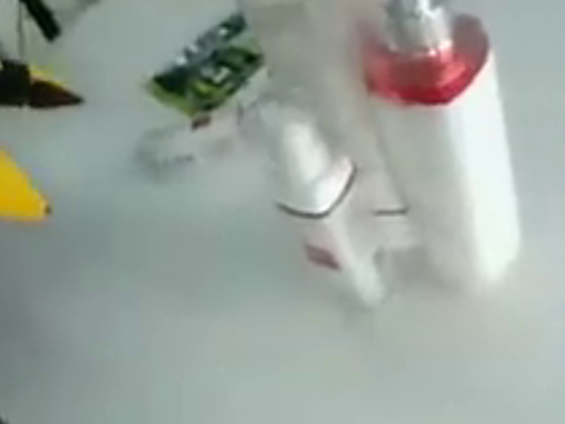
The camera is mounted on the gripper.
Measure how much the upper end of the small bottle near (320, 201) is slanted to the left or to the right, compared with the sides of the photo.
Left by 26 deg.
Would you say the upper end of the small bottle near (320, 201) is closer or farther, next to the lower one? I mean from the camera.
Closer.
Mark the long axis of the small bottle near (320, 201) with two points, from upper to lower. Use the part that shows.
(269, 98) and (372, 305)
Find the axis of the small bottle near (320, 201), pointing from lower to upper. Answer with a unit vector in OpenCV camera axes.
x=-0.39, y=-0.71, z=-0.59
